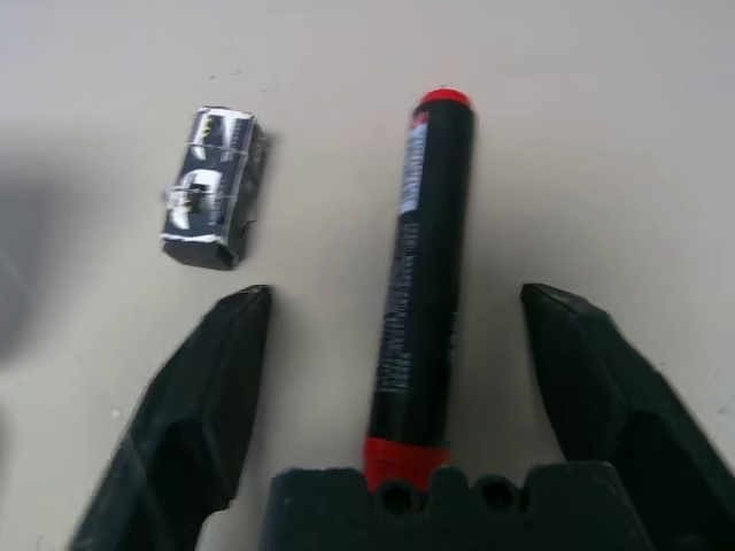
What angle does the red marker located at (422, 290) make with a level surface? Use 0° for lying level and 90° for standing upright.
4 deg

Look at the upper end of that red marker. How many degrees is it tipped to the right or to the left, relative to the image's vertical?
To the right by 6 deg

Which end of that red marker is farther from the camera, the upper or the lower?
The upper end

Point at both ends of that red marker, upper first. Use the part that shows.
(444, 88) and (399, 495)

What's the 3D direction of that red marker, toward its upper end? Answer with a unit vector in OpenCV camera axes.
x=0.14, y=-0.97, z=0.22

